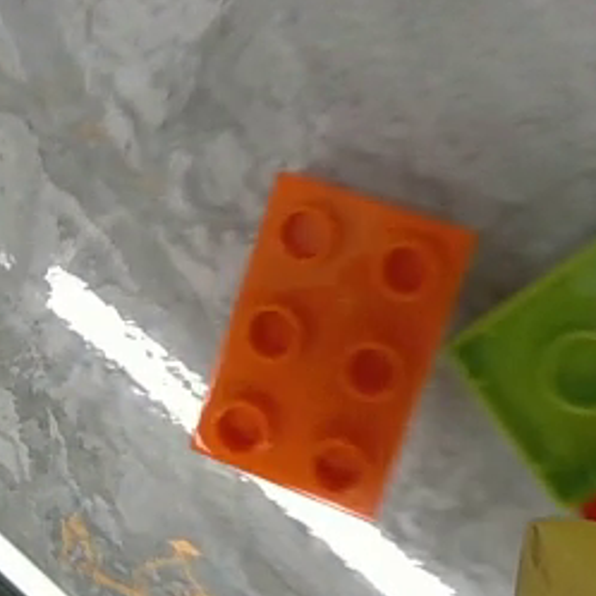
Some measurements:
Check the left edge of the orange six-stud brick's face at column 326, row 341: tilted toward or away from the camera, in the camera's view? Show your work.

Normal (right, down, forward): [-0.18, 0.11, -0.98]
Result: away

